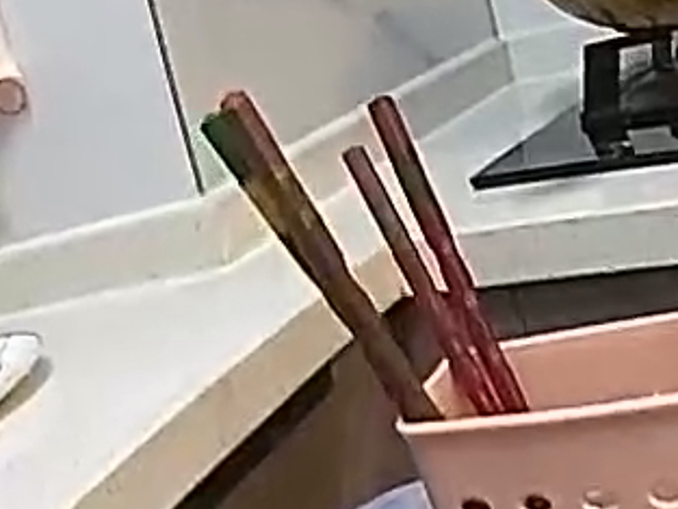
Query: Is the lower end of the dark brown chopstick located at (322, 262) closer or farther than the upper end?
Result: farther
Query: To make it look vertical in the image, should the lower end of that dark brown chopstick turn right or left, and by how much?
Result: turn it left by 33°
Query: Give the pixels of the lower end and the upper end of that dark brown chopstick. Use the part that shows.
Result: (430, 424) and (217, 100)
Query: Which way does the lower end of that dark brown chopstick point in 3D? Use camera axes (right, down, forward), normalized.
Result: (0.54, 0.82, 0.19)
